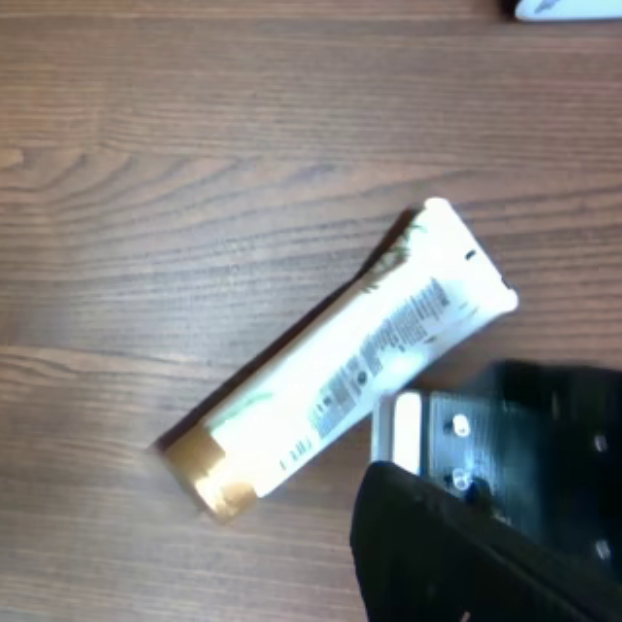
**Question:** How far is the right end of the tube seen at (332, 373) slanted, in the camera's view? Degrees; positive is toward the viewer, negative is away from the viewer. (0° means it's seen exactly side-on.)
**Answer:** -14

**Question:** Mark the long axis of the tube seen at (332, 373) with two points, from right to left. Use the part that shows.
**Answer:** (493, 236) and (190, 492)

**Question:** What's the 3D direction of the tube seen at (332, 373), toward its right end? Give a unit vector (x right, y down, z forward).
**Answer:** x=0.71, y=-0.66, z=0.27

